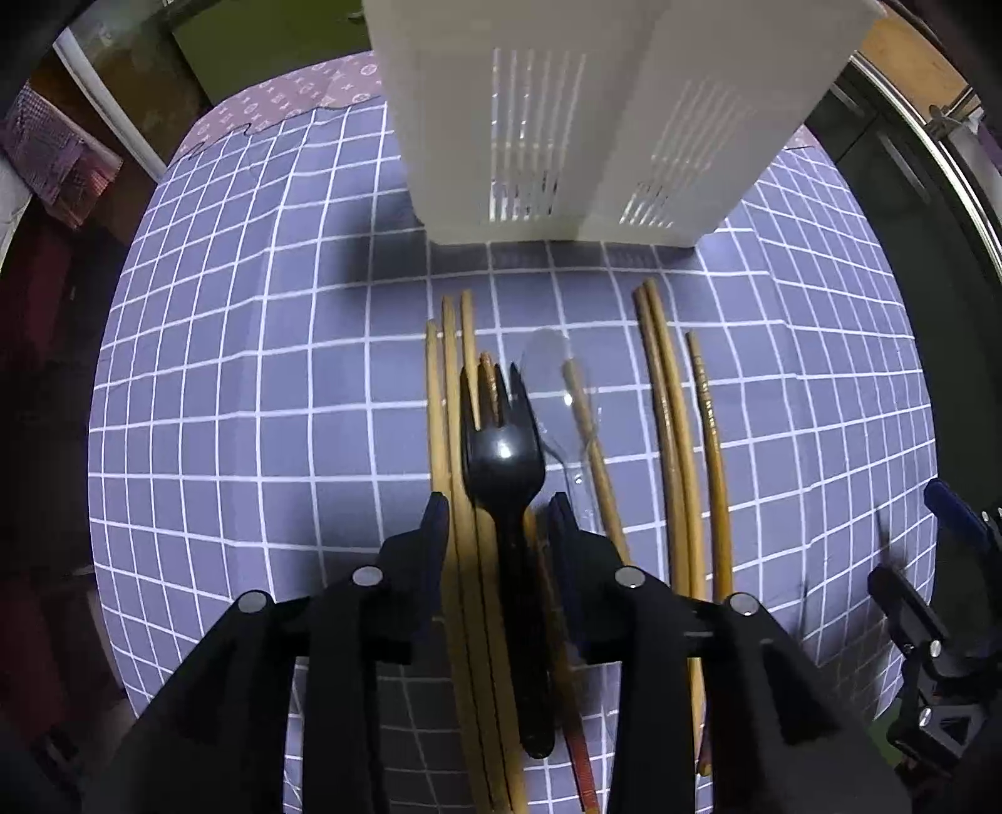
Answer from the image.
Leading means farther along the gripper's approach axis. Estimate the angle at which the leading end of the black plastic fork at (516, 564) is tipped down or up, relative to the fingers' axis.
up by 70°
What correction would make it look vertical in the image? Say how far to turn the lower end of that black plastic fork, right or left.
turn it left by 7°
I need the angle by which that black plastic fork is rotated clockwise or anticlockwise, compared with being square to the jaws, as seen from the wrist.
anticlockwise by 7°
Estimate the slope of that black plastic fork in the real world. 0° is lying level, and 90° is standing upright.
6°
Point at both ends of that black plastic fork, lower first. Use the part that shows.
(539, 758) and (493, 364)
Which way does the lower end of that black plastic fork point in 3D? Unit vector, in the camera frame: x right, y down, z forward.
[0.12, 0.99, -0.10]
